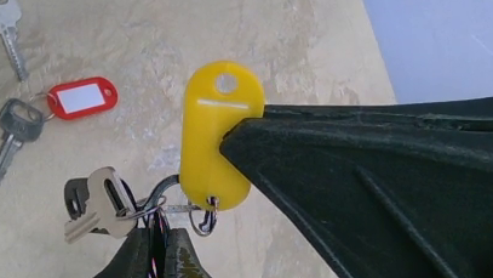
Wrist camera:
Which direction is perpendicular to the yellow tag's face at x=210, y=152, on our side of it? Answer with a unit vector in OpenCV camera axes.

x=-0.04, y=0.45, z=-0.89

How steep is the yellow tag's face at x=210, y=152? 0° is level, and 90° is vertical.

60°

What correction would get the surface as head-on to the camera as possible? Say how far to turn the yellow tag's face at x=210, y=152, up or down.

Turn it 29° up

